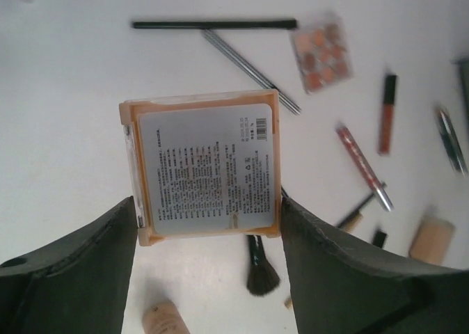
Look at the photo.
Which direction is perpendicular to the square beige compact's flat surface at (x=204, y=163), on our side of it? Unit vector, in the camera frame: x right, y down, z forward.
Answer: x=0.13, y=0.27, z=-0.95
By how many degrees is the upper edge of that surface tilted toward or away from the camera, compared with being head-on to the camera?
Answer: Toward the camera by 15°.
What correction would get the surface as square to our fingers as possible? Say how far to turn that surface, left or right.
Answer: Turn it left by 4°.
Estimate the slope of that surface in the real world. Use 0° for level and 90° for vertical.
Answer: 22°.
